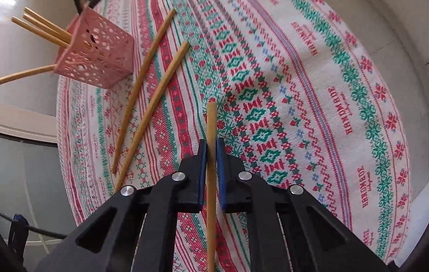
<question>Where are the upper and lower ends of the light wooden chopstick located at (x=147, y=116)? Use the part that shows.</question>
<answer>(x=187, y=42) and (x=116, y=193)</answer>
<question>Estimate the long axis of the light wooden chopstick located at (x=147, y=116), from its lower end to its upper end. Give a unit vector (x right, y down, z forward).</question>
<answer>x=0.48, y=-0.86, z=-0.16</answer>
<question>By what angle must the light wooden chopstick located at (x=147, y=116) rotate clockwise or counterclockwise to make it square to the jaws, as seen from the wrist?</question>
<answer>Turn it 29° counterclockwise.</answer>
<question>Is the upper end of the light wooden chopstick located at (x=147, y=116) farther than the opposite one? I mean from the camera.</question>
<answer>Nope.</answer>
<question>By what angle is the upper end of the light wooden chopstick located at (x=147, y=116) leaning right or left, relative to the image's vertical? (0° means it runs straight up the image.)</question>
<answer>25° right.</answer>
